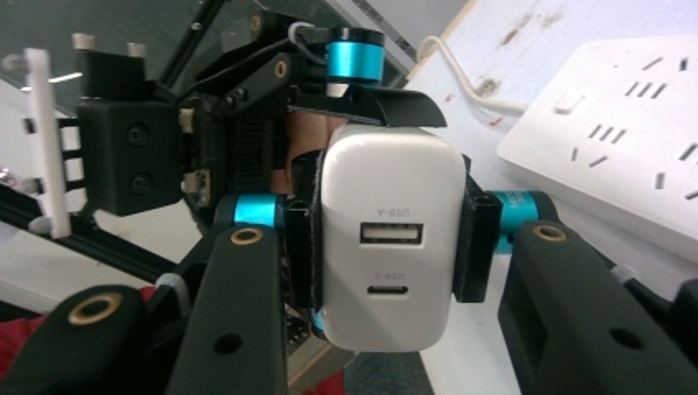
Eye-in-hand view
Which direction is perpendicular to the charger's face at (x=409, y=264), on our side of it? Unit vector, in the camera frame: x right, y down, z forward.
[0.02, 0.26, -0.96]
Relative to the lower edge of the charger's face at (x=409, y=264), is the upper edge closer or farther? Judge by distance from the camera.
Closer
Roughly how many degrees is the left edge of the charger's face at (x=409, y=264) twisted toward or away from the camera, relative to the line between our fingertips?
Toward the camera by 1 degree
